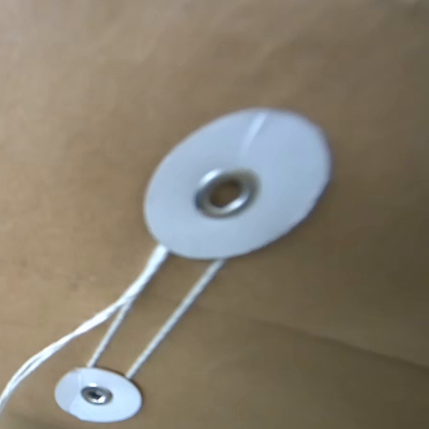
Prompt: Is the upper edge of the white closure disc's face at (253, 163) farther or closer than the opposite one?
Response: Closer.

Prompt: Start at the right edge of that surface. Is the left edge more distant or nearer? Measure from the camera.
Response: Nearer.

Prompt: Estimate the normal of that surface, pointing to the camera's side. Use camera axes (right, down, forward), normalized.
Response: [0.23, 0.40, -0.89]

